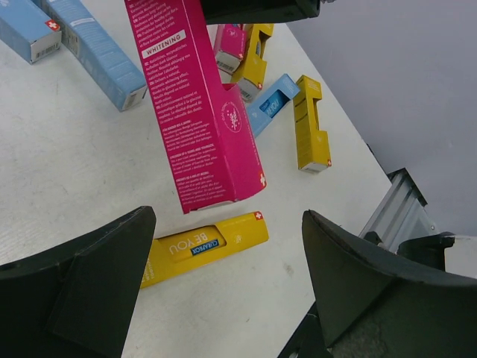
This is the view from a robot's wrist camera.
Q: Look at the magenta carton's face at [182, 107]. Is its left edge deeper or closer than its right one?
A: deeper
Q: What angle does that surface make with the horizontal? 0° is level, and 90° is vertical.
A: 58 degrees
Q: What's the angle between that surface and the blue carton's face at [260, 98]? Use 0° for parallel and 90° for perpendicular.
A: 59 degrees
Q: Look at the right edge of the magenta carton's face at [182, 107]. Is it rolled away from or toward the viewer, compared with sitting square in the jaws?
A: toward
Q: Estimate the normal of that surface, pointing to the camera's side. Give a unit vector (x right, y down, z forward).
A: [-0.33, 0.11, -0.94]
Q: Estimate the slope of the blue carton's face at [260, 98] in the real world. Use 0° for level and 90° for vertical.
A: 2 degrees
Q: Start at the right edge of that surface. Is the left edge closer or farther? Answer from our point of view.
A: closer
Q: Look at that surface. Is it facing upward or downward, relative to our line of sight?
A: up
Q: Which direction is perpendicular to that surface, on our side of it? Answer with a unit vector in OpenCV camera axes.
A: [0.55, -0.31, -0.78]
